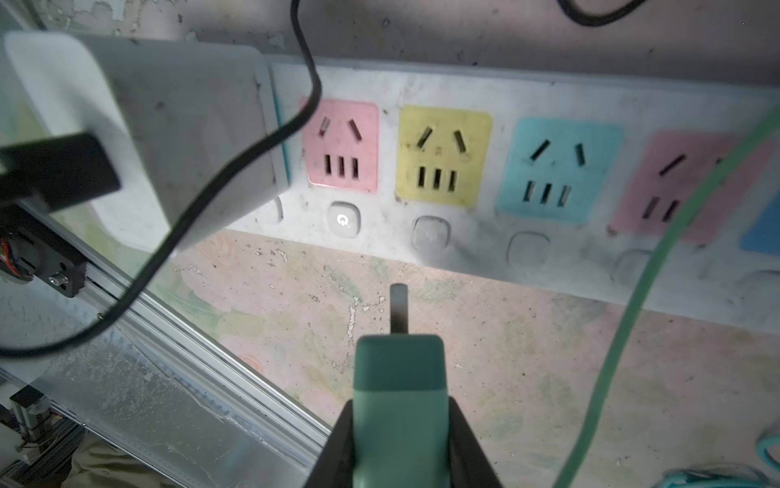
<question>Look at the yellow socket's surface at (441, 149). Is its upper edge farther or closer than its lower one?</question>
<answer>Closer</answer>
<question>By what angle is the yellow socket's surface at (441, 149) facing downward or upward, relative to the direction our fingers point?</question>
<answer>Downward by 5°</answer>
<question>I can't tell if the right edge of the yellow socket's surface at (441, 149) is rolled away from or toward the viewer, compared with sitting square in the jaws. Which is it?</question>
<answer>Toward the viewer</answer>
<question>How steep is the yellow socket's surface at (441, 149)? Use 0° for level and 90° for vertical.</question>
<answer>0°</answer>
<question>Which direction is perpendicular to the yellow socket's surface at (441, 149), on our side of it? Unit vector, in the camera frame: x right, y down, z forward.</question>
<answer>(-0.25, 0.48, -0.84)</answer>
